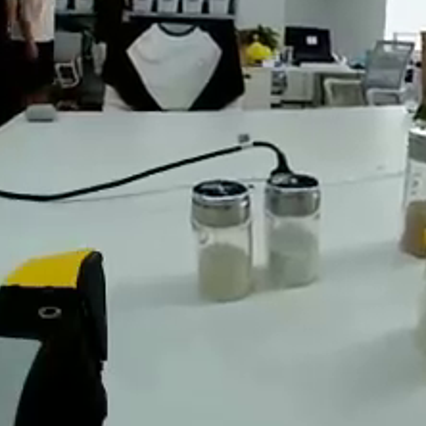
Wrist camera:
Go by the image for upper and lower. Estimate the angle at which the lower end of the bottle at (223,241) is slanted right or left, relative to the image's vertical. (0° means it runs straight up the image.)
1° right

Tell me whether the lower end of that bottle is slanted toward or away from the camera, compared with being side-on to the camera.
away from the camera

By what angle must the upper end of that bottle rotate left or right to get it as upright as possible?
turn it 1° left

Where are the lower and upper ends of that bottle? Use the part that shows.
(226,300) and (223,180)

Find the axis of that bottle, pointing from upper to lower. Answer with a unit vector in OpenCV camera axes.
(0.00, 0.93, 0.38)

